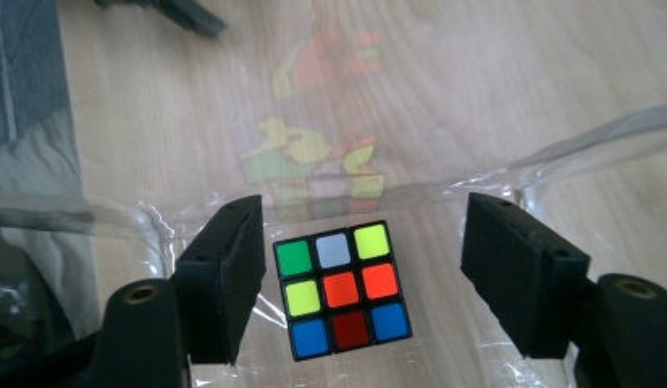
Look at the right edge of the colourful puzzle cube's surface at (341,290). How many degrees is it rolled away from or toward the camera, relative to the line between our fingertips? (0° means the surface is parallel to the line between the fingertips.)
2° toward.
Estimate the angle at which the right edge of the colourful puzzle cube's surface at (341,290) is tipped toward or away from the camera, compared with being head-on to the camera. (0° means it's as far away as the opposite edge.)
0°.
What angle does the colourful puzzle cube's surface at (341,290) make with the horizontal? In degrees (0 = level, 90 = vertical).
0°.
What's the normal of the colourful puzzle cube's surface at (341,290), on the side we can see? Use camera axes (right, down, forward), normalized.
(-0.03, -0.14, -0.99)
